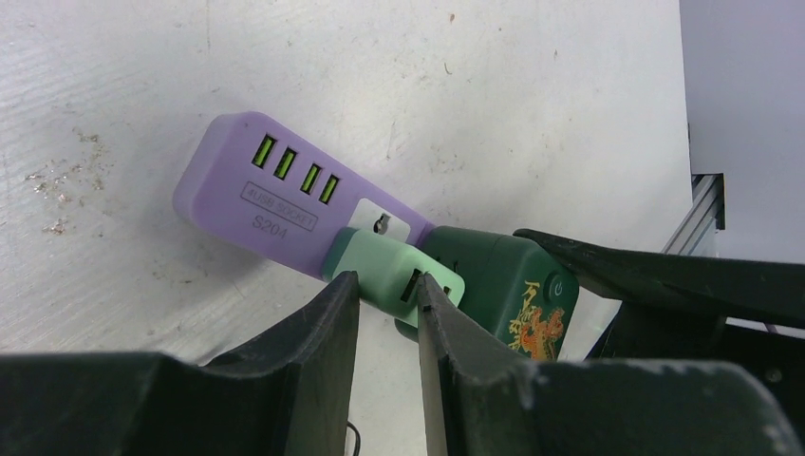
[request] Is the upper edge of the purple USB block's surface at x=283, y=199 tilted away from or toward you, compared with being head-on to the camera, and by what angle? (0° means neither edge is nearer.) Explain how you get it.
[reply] Normal (right, down, forward): x=0.61, y=0.15, z=-0.78
Result: 5 deg toward me
